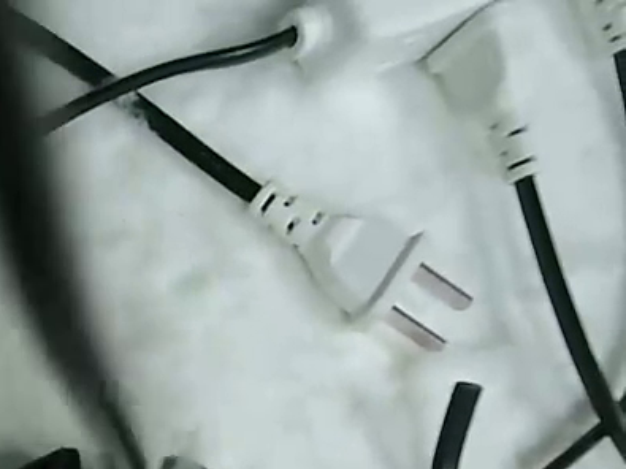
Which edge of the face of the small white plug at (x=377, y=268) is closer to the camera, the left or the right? the left edge
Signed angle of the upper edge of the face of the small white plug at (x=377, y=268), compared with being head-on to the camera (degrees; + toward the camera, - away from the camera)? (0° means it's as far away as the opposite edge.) -16
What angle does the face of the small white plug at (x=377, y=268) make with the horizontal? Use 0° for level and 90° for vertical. 5°
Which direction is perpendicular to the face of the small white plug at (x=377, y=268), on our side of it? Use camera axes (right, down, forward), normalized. x=0.43, y=-0.28, z=-0.86
